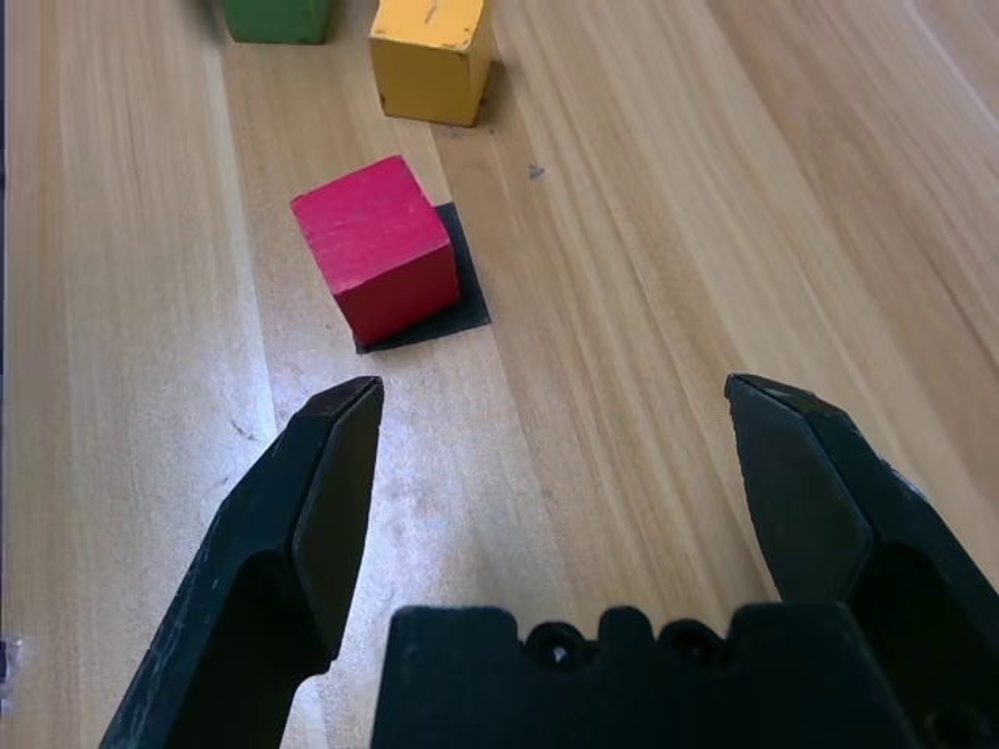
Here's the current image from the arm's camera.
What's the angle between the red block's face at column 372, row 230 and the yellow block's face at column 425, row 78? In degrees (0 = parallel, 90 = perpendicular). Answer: 87 deg.
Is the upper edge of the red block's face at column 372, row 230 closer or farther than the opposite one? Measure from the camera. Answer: Farther.
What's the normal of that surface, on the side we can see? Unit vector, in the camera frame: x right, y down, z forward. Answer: [0.02, -0.33, -0.94]
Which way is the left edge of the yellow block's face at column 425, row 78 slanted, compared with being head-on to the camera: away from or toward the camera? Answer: Away from the camera.
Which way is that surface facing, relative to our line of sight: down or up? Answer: Down.
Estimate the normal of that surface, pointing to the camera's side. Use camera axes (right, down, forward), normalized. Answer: [-0.18, 0.91, -0.38]
